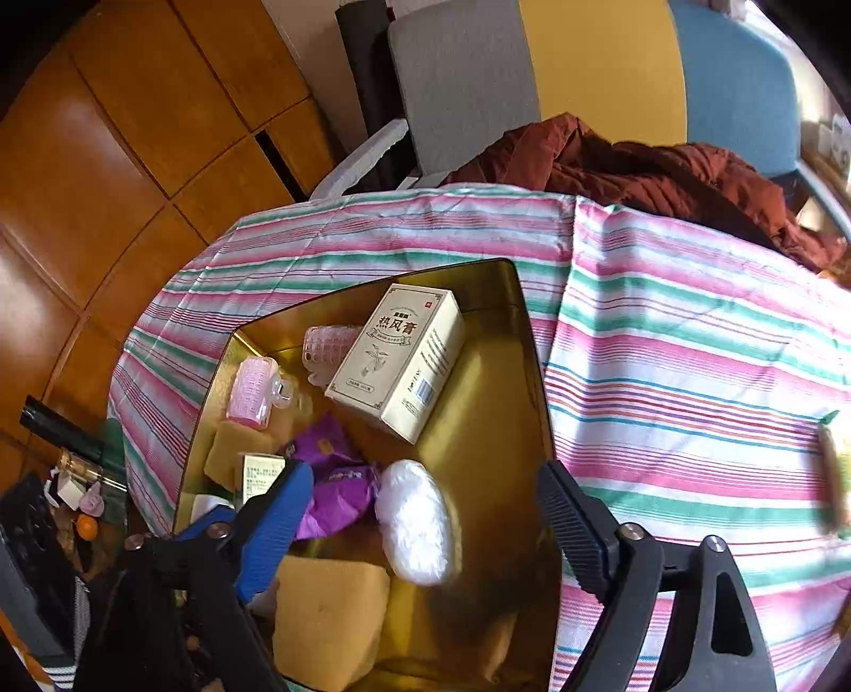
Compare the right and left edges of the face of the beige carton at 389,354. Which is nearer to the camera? Right.
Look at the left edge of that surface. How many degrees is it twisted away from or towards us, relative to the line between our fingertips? Away by 20 degrees.
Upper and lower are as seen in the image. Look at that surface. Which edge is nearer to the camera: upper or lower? Lower.
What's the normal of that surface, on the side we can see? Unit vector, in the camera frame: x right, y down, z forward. [-0.34, -0.54, -0.77]
